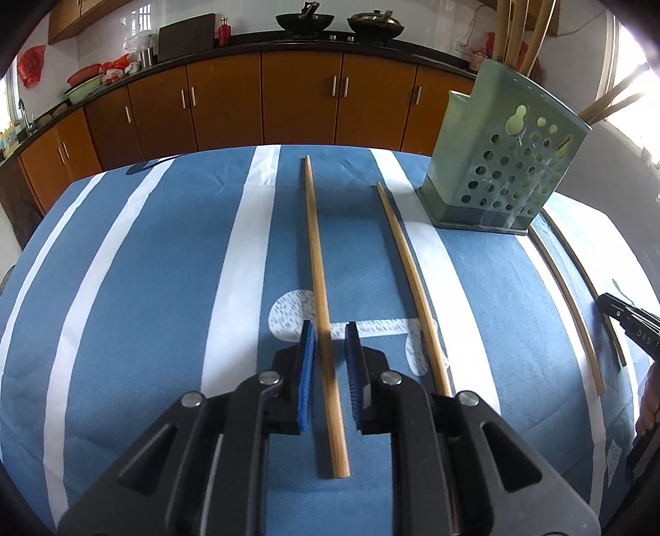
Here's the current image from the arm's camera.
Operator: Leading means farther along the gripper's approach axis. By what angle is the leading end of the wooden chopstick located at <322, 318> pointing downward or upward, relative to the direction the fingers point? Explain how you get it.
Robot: Ends: upper <306, 155>; lower <342, 477>
Axis, lower to upper (right, down, forward): x=-0.11, y=-0.78, z=0.62
Fingers: x=-0.01, y=-0.26, z=0.97
Result: Up by 37°.
